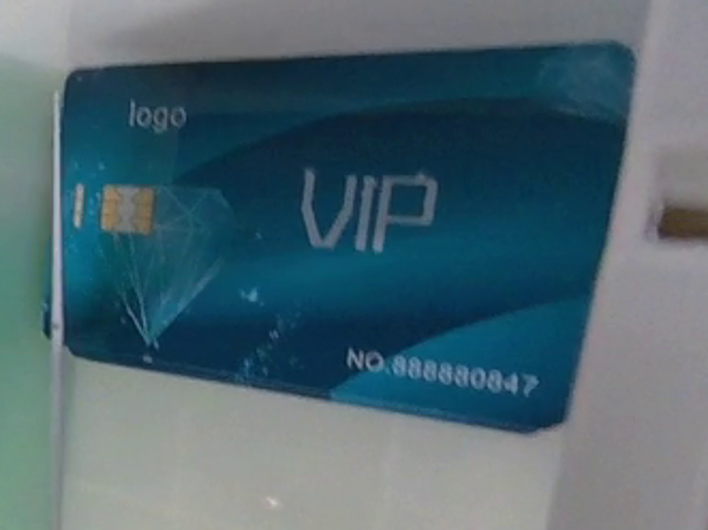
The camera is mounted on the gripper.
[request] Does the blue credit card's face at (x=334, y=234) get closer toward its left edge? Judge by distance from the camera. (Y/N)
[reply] N
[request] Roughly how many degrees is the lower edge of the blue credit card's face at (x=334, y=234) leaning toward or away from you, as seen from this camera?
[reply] Toward by 3 degrees
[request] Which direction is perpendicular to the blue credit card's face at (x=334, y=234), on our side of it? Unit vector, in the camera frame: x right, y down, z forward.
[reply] (-0.24, -0.01, -0.97)
